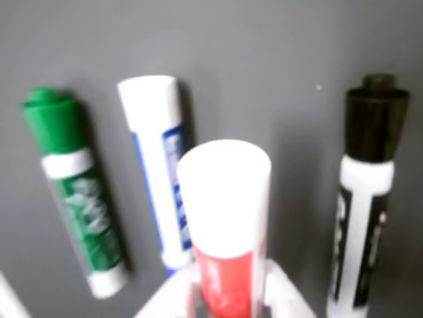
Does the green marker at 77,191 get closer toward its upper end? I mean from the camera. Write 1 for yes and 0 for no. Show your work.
Ends: upper 40,87; lower 114,294
Axis, lower to upper (right, down, forward): (-0.09, -0.88, -0.47)
Result: 1
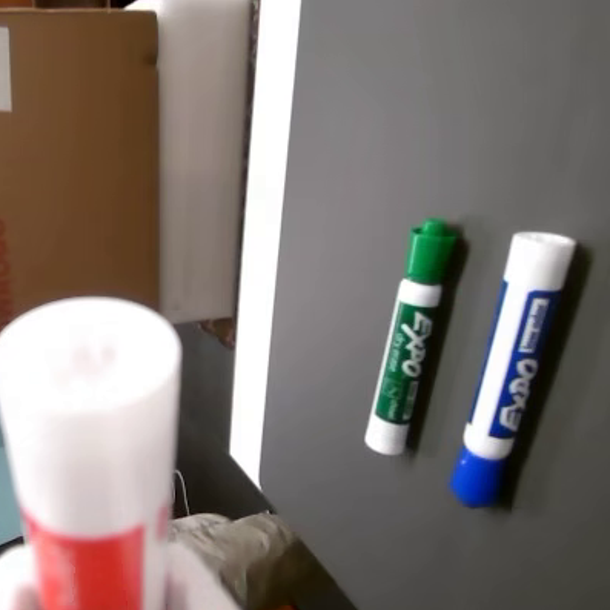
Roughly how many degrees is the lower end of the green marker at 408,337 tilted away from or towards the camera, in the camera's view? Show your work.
Ends: lower 383,454; upper 433,219
Axis, upper to lower (right, down, forward): (-0.13, 0.94, 0.33)
Result: 21 degrees away
